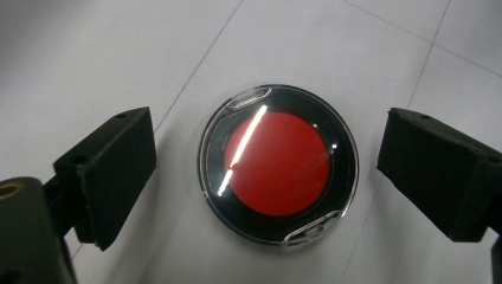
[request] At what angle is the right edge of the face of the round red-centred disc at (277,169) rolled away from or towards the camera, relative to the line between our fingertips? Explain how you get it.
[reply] Normal (right, down, forward): (0.08, -0.24, -0.97)
Line between the fingertips: (1.00, 0.00, 0.00)
Result: Away from the camera by 5°
